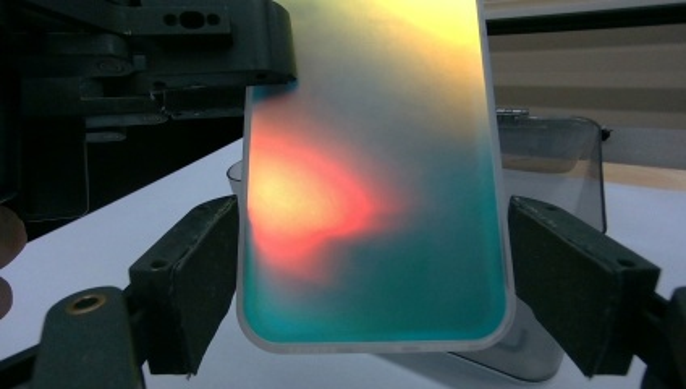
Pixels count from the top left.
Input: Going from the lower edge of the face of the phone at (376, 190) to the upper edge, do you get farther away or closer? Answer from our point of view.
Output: Farther away.
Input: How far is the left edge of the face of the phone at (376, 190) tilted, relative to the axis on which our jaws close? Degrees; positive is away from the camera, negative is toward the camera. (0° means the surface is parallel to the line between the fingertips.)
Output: 3
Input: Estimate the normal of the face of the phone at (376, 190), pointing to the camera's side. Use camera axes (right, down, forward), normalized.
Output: (-0.04, -0.17, -0.98)
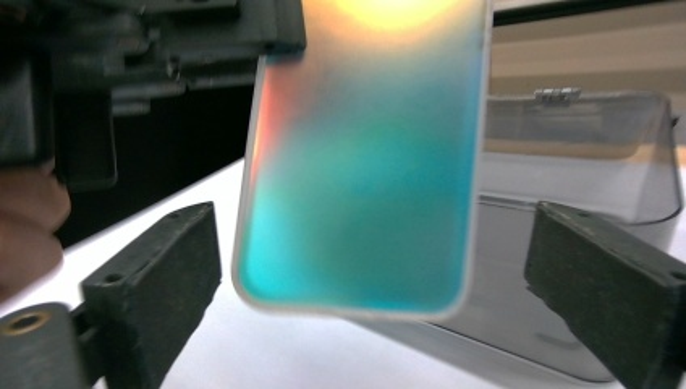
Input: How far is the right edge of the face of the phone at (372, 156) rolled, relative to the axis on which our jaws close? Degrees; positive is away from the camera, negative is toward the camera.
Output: -2
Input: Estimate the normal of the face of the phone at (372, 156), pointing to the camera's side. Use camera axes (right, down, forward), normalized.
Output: (-0.03, -0.04, -1.00)
